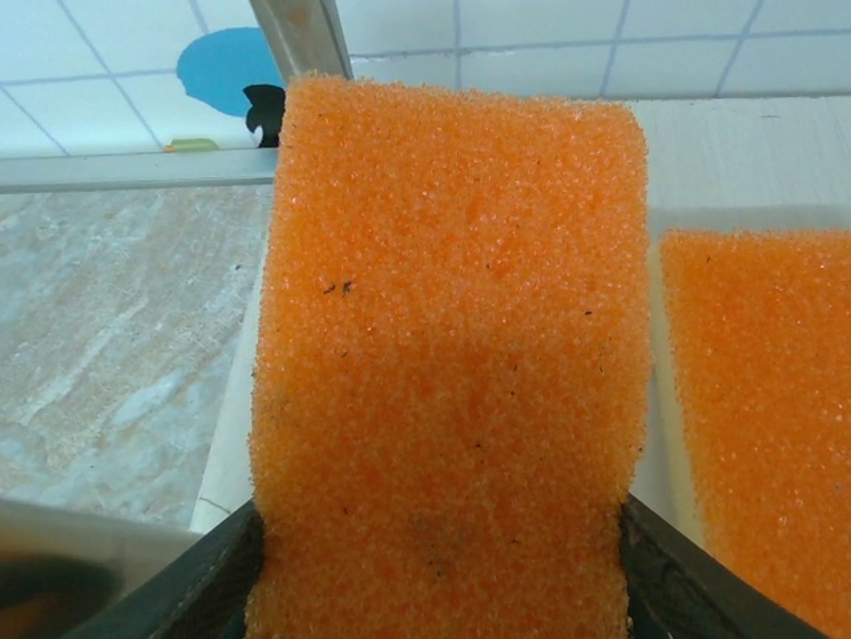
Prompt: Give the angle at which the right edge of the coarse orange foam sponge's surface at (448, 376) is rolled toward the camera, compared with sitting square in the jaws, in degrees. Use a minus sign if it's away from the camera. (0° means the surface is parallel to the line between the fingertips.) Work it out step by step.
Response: Normal (right, down, forward): (0.04, -0.19, -0.98)
Line between the fingertips: (1.00, -0.01, -0.03)
Result: -4

